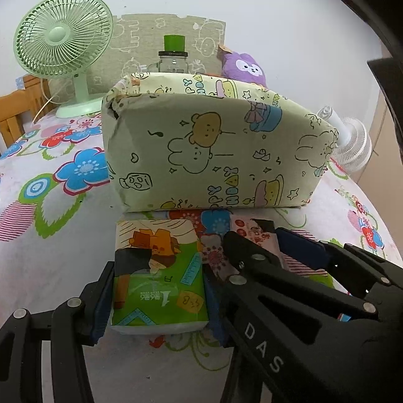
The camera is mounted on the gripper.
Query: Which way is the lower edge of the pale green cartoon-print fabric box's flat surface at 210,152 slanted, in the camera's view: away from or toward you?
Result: Away from me
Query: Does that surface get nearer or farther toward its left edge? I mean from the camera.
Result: Nearer
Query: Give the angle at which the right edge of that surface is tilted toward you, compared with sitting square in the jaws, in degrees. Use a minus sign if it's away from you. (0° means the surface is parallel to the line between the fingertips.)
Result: -5
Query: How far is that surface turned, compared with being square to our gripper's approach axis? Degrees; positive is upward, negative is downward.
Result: -34
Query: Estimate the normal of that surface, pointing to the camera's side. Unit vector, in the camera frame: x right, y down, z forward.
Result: [0.24, 0.70, -0.67]
